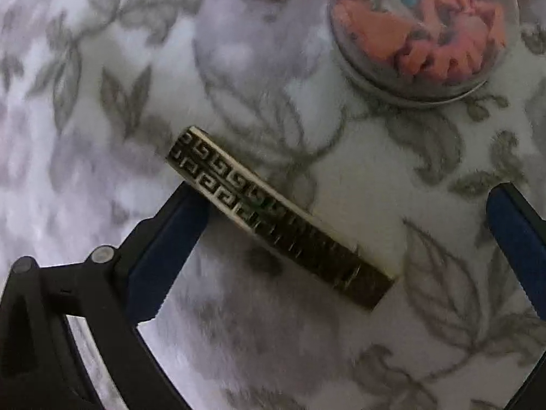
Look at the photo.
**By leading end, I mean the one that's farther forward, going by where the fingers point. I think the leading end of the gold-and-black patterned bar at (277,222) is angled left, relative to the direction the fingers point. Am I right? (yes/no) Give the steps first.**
Ends: left (177,137); right (385,295)
Axis, right to left (right, down, forward): x=-0.78, y=-0.61, z=0.12
Fingers: x=0.19, y=-0.57, z=0.80
Result: Yes

